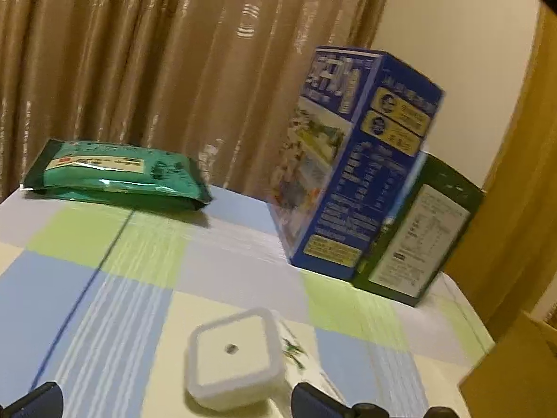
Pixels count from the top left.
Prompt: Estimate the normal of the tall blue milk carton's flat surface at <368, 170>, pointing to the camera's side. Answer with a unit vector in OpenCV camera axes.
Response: [0.18, 0.43, -0.88]

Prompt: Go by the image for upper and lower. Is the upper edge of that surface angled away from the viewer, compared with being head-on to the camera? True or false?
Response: False

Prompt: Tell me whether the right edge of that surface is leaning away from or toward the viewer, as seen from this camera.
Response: Away from the viewer

